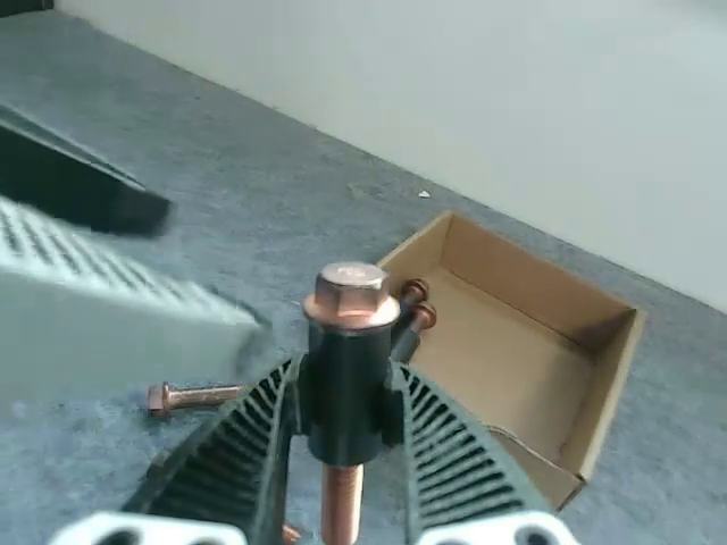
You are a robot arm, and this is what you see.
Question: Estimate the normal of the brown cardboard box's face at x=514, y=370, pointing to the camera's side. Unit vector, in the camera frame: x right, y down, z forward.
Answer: x=0.18, y=-0.76, z=-0.63

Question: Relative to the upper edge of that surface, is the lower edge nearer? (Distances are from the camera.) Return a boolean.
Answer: true

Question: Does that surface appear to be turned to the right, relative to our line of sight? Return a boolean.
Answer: true

